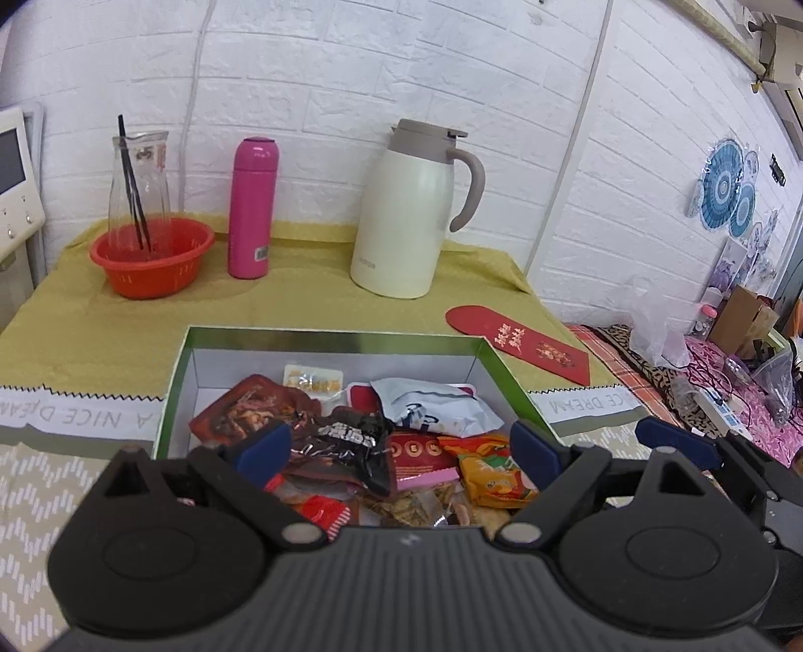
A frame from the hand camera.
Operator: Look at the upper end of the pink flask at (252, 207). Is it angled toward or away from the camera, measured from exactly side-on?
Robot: toward
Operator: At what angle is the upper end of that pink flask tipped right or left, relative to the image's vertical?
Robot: 6 deg right
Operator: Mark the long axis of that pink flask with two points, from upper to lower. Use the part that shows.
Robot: (262, 137) and (246, 279)
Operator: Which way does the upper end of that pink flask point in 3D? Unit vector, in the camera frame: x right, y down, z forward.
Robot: x=0.22, y=-0.87, z=-0.45
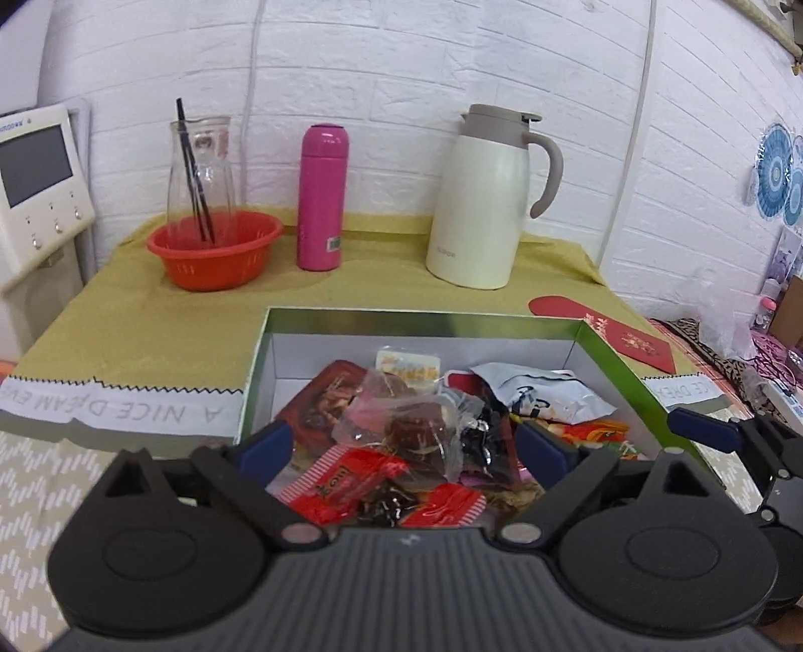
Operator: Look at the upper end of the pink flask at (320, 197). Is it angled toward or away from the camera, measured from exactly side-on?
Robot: toward
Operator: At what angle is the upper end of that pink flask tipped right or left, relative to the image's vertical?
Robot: 4 deg right
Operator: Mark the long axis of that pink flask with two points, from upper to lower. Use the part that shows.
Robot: (326, 123) and (317, 271)
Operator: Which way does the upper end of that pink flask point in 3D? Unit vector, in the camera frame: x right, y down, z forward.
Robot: x=0.11, y=-0.88, z=-0.47
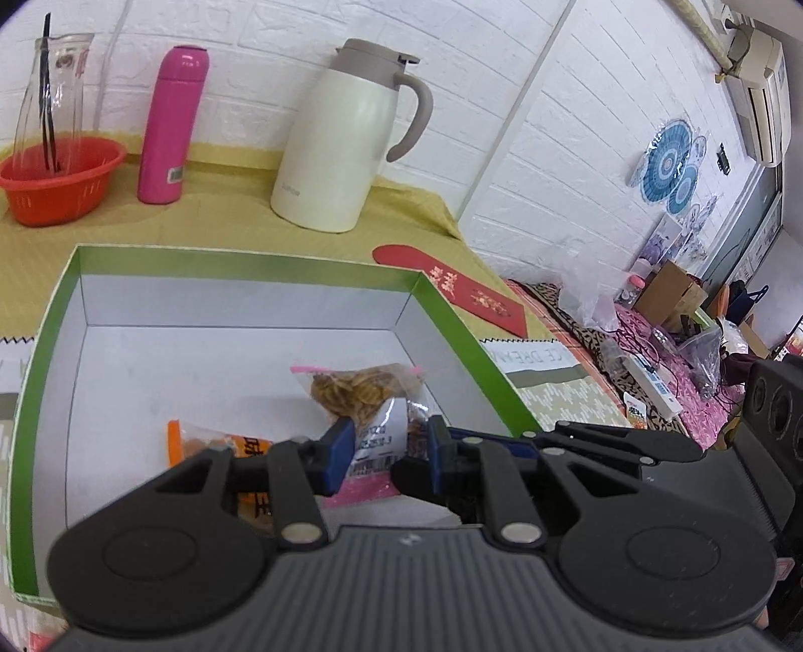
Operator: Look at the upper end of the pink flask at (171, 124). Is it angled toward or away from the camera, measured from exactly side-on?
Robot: toward
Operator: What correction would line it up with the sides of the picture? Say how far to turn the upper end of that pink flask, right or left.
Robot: turn it 12 deg left
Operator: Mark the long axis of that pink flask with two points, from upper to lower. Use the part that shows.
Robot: (191, 45) and (159, 204)
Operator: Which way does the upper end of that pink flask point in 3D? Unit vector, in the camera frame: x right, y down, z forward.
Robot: x=0.35, y=-0.78, z=-0.52
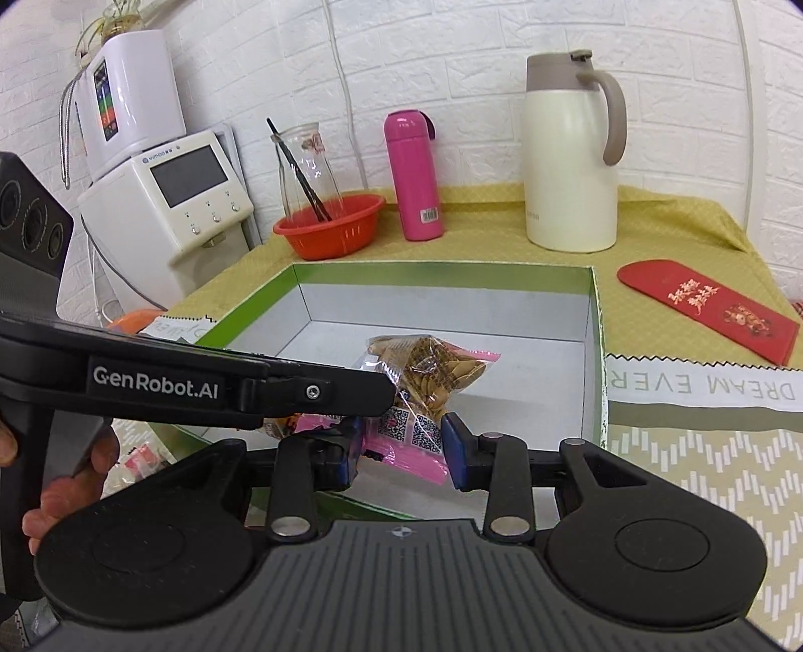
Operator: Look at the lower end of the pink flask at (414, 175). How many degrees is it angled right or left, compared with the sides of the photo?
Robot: 8 deg right
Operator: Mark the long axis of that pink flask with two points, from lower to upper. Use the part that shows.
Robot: (424, 241) and (404, 110)
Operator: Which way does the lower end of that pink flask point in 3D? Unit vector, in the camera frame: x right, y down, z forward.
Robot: x=0.15, y=0.88, z=0.46
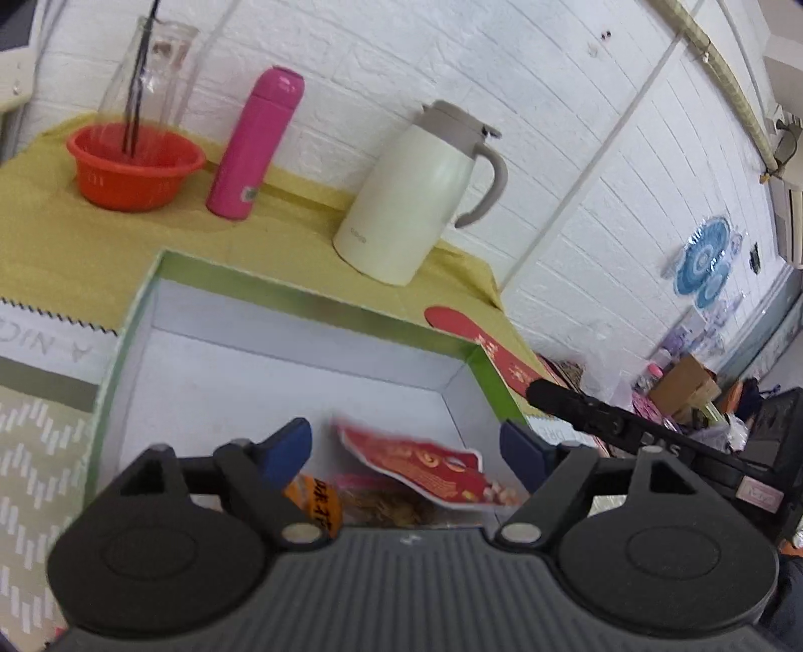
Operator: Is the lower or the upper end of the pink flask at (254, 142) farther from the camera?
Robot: lower
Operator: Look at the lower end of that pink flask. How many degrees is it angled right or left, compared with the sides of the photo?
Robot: 24 deg left
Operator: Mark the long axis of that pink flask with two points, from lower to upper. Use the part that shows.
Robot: (224, 217) and (289, 70)
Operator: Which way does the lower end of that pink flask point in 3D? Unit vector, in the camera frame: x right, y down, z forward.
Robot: x=-0.48, y=0.77, z=0.42
